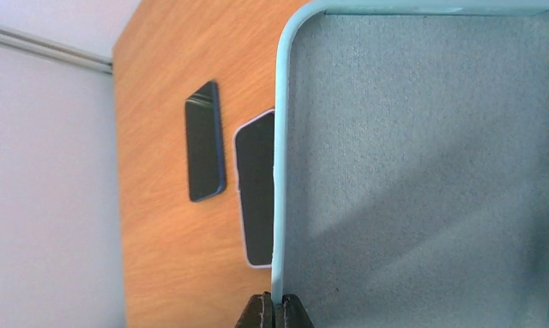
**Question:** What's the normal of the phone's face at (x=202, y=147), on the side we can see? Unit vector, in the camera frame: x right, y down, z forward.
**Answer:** (-0.71, -0.13, -0.69)

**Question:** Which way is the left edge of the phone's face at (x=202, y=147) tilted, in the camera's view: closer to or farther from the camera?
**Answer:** farther from the camera

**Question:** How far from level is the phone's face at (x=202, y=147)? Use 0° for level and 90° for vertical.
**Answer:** 1 deg

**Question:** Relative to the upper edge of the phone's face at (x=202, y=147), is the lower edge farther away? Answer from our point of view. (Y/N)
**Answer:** N

